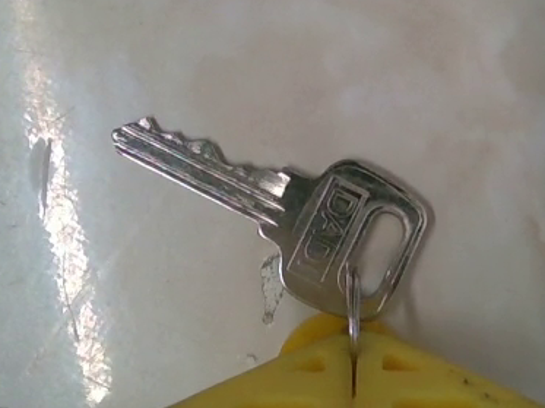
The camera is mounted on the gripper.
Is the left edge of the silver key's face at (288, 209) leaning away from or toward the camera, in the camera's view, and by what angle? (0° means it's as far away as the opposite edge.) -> Away by 4 degrees
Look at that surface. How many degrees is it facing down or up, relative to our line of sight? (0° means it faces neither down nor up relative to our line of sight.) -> Down by 8 degrees
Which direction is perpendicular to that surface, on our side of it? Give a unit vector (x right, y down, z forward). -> (-0.10, 0.13, -0.99)
